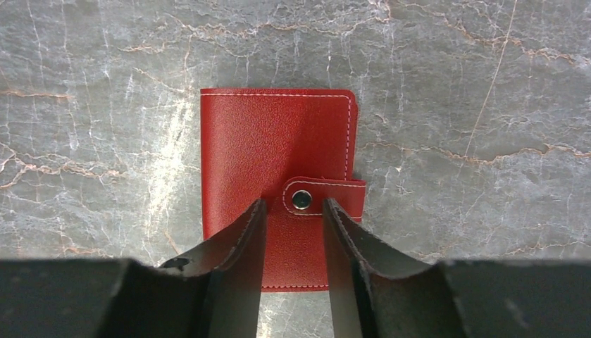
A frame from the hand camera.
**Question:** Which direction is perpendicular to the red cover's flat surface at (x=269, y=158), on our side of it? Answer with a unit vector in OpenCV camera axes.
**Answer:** x=0.03, y=0.19, z=-0.98

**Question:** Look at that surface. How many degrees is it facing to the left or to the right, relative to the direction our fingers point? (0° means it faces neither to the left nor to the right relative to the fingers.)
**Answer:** to the right by 3°

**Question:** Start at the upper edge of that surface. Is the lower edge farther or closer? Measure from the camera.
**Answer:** farther

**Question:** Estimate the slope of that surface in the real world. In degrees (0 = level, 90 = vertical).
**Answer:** 0°

